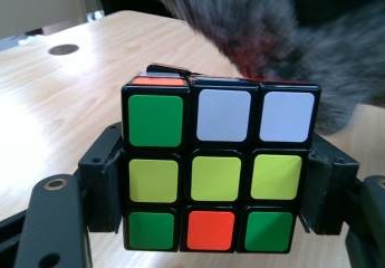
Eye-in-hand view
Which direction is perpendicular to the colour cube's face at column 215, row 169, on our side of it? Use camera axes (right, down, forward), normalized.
(0.02, 0.23, -0.97)
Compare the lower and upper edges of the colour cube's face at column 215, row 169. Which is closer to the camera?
The upper edge.
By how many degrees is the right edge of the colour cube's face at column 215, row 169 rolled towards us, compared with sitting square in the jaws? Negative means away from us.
2
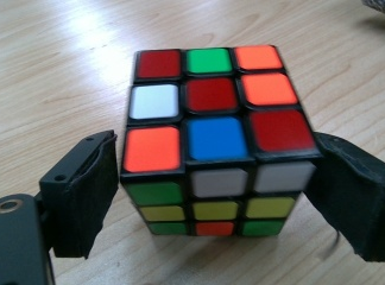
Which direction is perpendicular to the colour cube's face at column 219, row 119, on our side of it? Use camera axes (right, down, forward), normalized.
(-0.06, -0.56, -0.82)
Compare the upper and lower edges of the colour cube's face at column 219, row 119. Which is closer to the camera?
The lower edge.
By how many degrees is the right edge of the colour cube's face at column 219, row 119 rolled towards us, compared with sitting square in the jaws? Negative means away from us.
5
